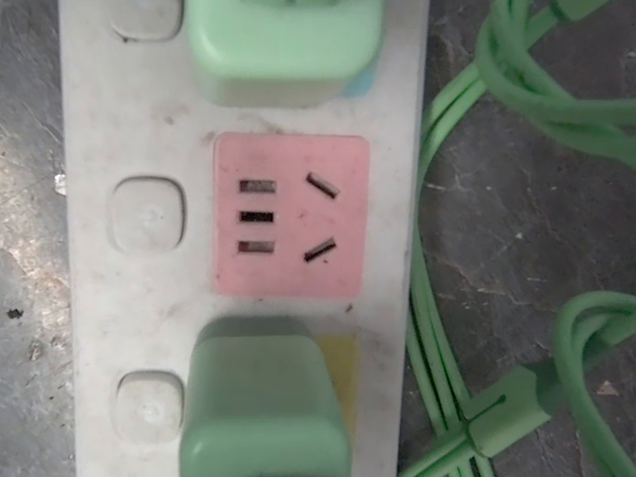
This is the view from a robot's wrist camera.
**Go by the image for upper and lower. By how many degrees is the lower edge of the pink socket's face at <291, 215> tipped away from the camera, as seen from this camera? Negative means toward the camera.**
8

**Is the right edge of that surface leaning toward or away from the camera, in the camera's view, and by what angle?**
5° away

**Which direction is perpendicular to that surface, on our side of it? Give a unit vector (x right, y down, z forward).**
(0.14, 0.18, -0.97)

